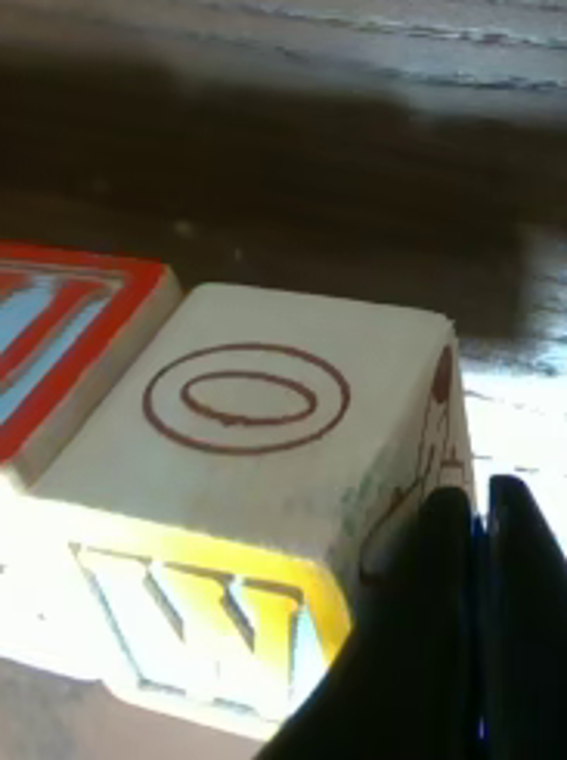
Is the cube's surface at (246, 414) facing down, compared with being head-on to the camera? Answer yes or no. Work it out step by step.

Normal (right, down, forward): x=-0.18, y=-0.72, z=-0.67
Result: no

